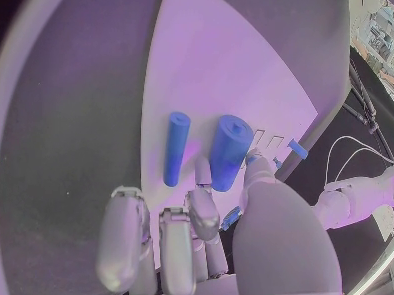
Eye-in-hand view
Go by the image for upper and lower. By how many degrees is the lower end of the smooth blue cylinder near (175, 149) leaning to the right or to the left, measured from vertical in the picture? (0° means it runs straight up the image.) left by 9 deg
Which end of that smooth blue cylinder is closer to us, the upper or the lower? upper
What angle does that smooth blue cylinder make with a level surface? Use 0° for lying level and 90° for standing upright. 0 deg
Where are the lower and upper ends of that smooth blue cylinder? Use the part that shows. (170, 185) and (182, 112)
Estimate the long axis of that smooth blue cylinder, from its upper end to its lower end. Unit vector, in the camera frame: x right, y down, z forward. (-0.26, 0.78, 0.56)
